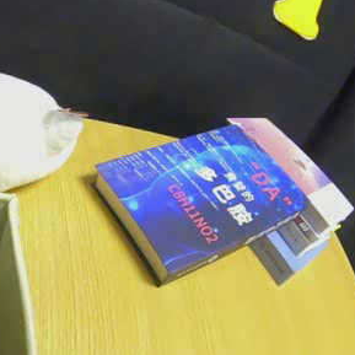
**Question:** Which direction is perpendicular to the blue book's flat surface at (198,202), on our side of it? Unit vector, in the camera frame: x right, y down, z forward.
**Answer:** (0.30, -0.66, -0.69)

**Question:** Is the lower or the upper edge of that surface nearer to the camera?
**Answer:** The lower edge

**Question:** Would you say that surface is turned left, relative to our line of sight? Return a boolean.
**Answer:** False

